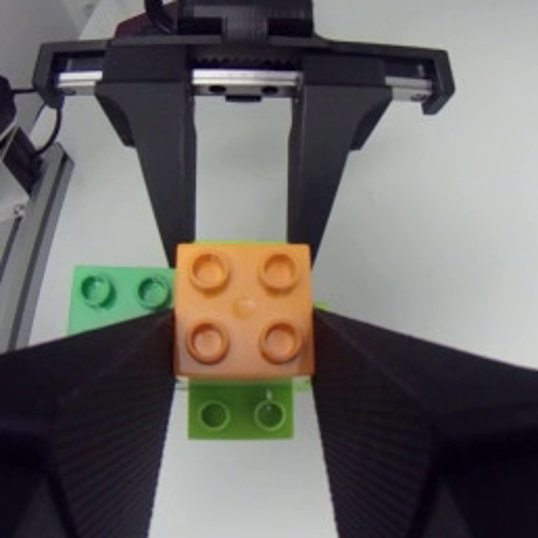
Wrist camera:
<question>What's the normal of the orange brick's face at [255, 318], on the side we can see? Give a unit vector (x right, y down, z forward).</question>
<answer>x=0.05, y=-0.20, z=-0.98</answer>
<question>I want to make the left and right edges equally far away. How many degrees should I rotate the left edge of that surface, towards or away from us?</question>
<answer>turn it away from us by 1 degree</answer>
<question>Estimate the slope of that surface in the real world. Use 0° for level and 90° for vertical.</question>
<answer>31 degrees</answer>
